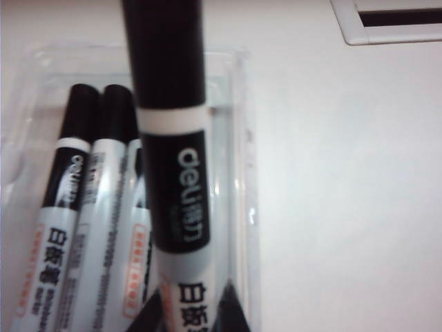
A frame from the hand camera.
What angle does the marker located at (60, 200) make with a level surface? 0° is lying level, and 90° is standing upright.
0 degrees.
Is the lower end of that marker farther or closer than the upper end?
Closer.
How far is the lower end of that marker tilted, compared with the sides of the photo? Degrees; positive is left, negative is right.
12
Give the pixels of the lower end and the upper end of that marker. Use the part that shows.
(34, 331) and (85, 85)
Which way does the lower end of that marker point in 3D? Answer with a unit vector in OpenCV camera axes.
x=0.01, y=0.91, z=-0.42
